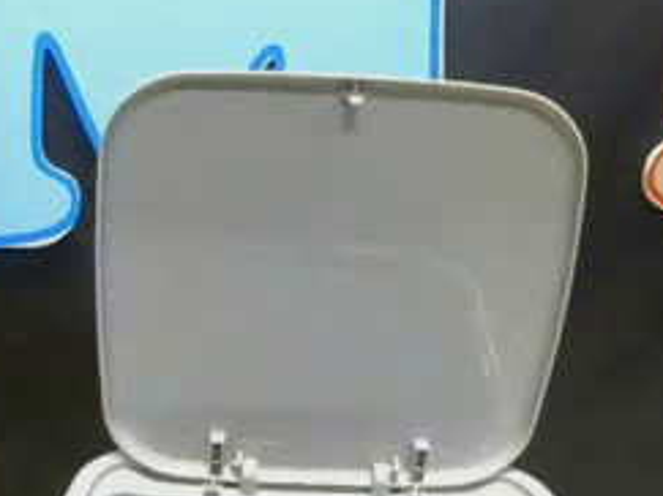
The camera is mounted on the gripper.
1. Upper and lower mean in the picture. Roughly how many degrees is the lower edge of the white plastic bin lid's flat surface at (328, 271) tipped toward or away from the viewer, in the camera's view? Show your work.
Normal (right, down, forward): (0.04, 0.32, -0.95)
Result: away from the viewer by 21°
